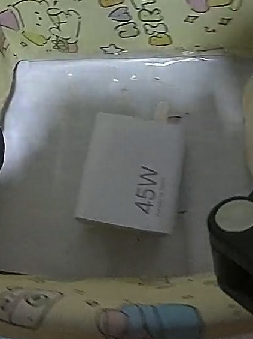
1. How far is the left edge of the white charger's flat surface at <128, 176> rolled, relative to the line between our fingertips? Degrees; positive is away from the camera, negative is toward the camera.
4
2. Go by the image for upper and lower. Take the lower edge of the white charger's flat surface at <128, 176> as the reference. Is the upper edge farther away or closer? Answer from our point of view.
farther away
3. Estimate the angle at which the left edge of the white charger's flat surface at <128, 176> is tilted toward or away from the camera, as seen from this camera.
away by 6 deg
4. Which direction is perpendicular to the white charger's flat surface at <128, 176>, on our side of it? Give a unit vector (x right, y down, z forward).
x=-0.10, y=-0.27, z=-0.96
